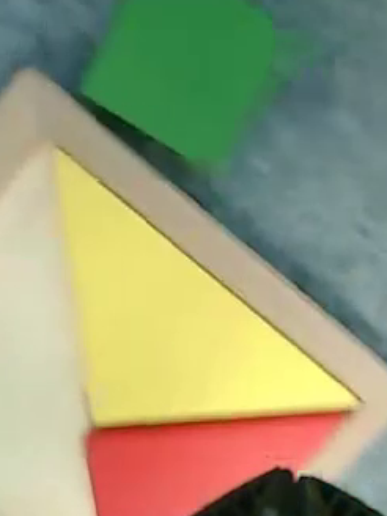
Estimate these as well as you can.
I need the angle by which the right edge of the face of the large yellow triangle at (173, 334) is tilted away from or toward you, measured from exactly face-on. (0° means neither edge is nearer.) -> 10 deg toward me
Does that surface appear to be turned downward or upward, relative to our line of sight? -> downward
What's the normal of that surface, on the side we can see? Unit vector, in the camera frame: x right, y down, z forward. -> [-0.15, 0.13, -0.98]
